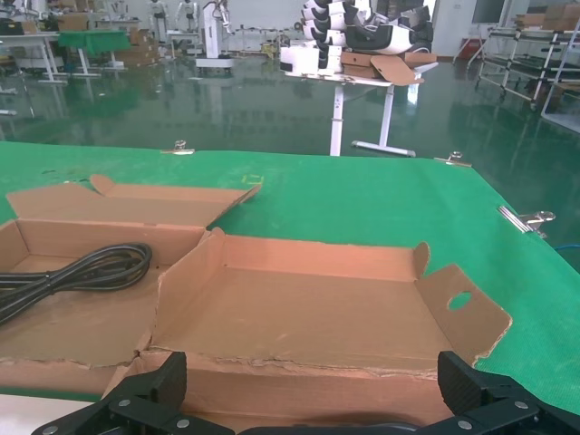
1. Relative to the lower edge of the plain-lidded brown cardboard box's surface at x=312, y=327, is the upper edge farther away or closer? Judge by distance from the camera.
farther away
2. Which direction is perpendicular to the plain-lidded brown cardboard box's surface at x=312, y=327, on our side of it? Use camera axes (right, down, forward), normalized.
x=0.04, y=-0.96, z=-0.28
